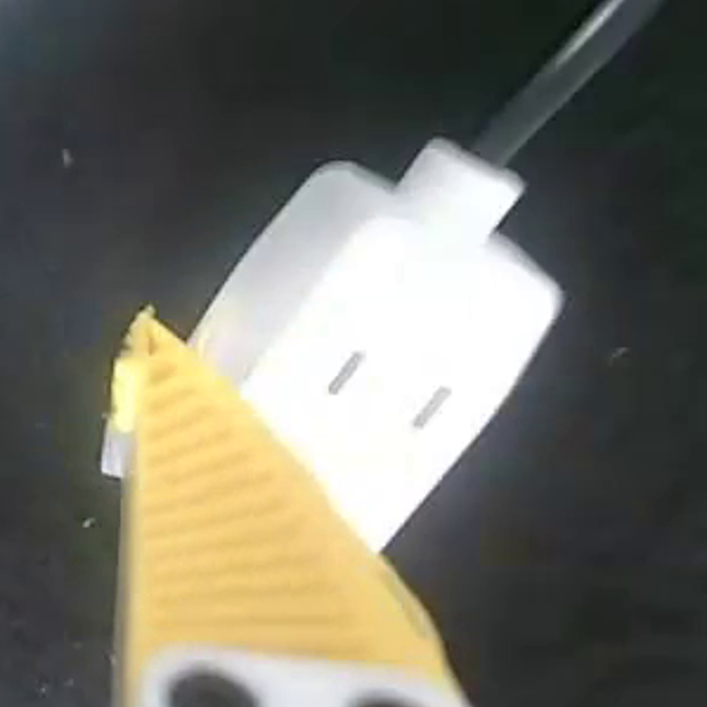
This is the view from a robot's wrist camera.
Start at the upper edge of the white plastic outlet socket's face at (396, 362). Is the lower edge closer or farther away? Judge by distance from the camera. Farther away
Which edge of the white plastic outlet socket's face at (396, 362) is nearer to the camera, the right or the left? Left
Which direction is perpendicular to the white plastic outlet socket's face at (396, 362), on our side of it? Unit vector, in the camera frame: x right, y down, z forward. (0.39, 0.47, -0.80)
